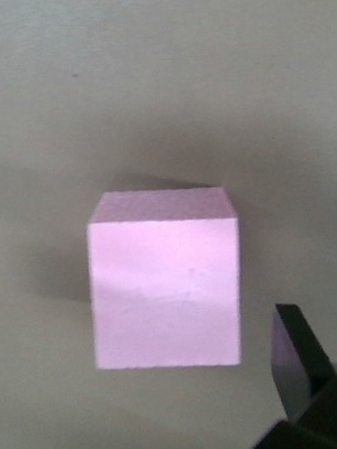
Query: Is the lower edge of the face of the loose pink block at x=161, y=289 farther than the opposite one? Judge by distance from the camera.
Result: Yes
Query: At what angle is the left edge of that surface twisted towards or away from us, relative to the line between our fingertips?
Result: Away by 1 deg
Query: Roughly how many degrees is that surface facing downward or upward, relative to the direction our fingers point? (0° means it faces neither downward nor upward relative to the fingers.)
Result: 0 deg
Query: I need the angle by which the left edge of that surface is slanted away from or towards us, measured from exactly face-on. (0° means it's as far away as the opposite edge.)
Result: Away by 1 deg
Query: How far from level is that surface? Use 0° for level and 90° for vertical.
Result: 0 deg
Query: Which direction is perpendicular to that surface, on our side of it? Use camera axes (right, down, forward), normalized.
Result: x=0.00, y=0.25, z=-0.97
